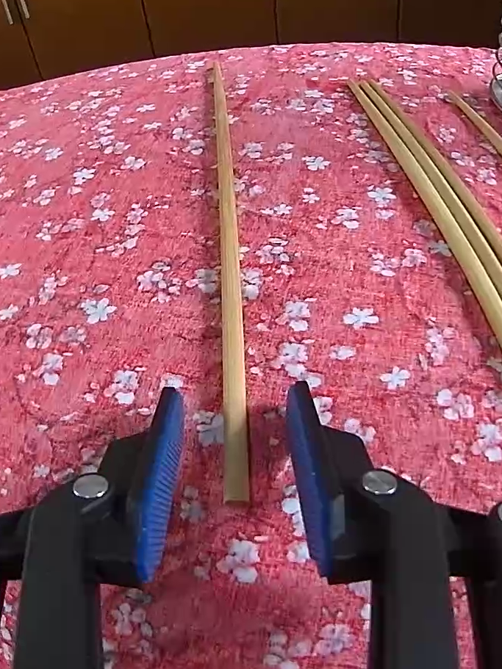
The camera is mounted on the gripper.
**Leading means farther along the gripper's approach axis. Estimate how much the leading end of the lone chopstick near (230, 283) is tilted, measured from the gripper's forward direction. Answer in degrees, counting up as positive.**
35

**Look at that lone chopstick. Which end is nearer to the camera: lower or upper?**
lower

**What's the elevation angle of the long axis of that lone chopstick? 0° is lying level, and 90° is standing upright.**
0 degrees

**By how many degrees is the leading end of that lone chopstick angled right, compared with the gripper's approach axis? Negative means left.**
-3

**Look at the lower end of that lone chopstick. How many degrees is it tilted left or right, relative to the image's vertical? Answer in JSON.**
{"direction": "right", "degrees": 3}

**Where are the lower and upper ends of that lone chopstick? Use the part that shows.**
(241, 504) and (220, 63)

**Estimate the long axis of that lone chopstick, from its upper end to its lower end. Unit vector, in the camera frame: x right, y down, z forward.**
[0.06, 0.84, -0.55]

